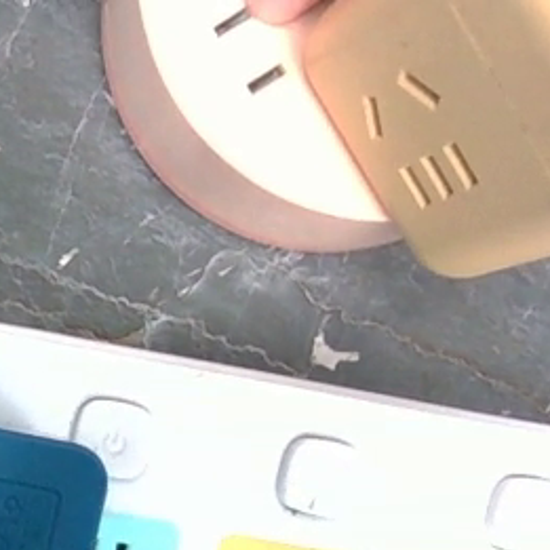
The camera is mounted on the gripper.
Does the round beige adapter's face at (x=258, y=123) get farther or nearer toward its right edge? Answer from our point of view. farther
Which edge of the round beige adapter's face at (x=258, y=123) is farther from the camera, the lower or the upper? the upper edge
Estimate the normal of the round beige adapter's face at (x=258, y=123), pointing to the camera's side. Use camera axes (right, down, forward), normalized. (0.35, -0.12, -0.93)
